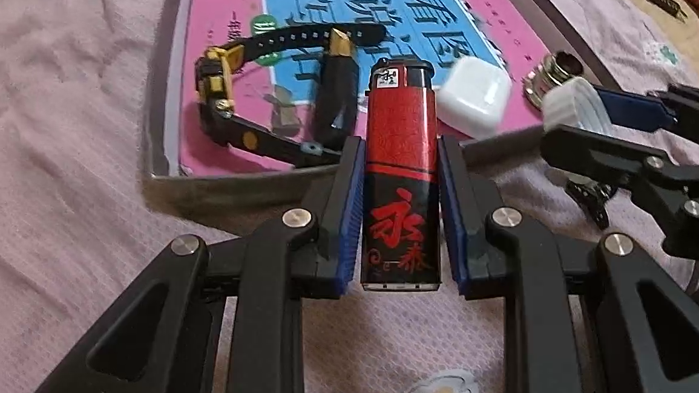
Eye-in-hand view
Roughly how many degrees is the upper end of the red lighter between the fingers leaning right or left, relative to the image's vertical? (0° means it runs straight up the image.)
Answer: 0 deg
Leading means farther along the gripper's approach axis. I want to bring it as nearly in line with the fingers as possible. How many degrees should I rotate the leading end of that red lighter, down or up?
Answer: turn it down by 39 deg
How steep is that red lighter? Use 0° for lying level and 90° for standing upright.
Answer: 10 deg
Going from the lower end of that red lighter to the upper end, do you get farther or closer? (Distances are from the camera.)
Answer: farther
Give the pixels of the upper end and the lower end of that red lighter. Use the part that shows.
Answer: (x=401, y=59) and (x=400, y=291)
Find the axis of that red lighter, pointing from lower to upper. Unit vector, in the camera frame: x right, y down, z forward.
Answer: (0.06, -0.97, 0.22)
